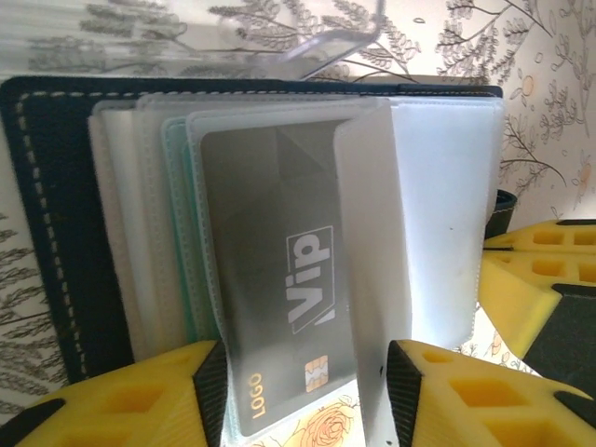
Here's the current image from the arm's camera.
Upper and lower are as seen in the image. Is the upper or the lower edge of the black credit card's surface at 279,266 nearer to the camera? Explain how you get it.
Normal (right, down, forward): x=0.52, y=0.23, z=-0.82
Result: Upper

